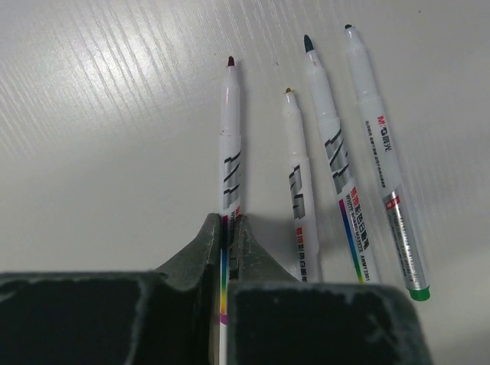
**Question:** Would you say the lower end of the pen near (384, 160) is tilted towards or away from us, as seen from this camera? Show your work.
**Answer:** Ends: lower (421, 300); upper (347, 24)
Axis, upper to lower (right, down, forward): (0.34, 0.92, 0.18)
Result: away

